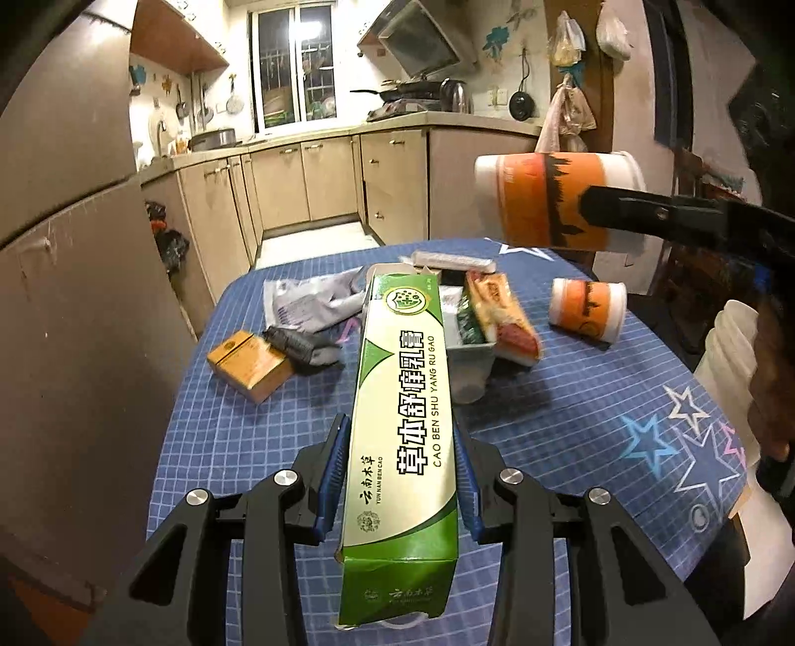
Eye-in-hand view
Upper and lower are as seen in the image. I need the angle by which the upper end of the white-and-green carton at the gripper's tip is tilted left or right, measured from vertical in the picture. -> 0 degrees
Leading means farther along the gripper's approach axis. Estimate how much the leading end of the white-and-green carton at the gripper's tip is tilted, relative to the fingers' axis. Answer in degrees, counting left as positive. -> 0
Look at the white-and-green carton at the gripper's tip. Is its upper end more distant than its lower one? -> yep
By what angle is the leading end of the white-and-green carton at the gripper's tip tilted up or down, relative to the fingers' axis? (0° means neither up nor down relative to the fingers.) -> 33 degrees up
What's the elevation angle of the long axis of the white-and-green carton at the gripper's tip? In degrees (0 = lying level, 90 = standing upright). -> 9 degrees
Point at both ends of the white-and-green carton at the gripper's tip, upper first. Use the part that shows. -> column 399, row 273 and column 402, row 627
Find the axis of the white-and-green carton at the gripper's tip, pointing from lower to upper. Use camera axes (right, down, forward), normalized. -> x=0.00, y=-0.71, z=0.70
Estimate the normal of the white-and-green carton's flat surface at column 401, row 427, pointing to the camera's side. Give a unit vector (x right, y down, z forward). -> x=0.04, y=-0.72, z=-0.69
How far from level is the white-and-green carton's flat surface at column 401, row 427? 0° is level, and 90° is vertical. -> 9 degrees
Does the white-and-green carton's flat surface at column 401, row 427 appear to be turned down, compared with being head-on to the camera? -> nope
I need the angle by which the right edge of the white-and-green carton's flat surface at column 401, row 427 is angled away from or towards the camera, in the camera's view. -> 3 degrees away from the camera
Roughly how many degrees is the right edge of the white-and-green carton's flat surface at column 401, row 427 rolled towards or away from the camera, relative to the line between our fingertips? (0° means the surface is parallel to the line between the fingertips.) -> 1 degree away from the camera
